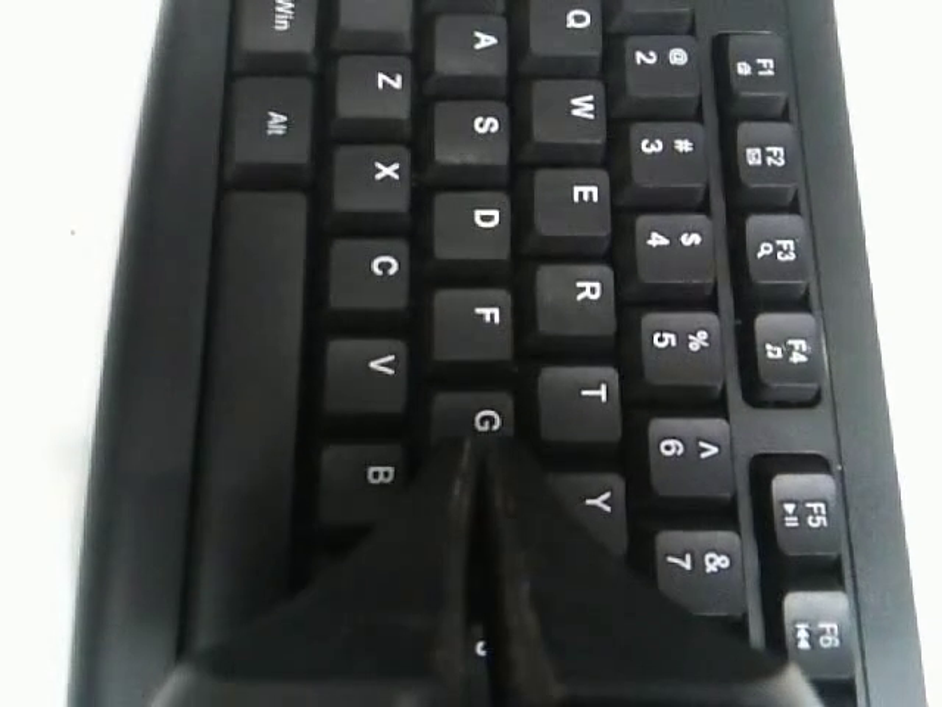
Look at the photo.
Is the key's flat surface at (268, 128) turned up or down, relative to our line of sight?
Up
